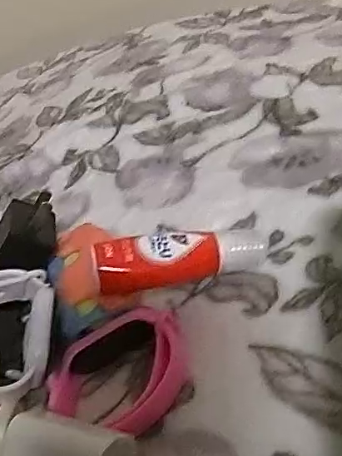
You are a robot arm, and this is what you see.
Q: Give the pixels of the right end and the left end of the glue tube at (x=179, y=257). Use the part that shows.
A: (x=266, y=245) and (x=93, y=275)
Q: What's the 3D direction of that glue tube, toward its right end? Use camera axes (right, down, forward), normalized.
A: (0.96, -0.15, 0.24)
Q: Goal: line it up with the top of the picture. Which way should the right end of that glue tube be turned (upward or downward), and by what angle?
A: turn it down by 10 degrees
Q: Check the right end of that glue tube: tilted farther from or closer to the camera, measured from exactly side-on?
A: farther
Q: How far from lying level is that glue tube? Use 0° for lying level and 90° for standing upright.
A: 23 degrees
